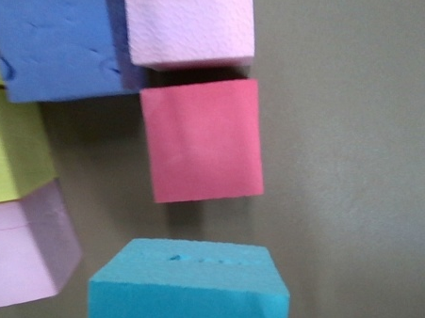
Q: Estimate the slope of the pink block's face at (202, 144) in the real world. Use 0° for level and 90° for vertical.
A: 2°
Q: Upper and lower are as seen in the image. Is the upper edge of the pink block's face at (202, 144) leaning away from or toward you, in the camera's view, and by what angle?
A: Toward me by 9°
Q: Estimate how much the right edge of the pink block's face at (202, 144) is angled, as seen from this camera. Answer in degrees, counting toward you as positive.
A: 3
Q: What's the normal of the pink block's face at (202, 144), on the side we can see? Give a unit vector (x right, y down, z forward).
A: x=-0.02, y=0.19, z=-0.98
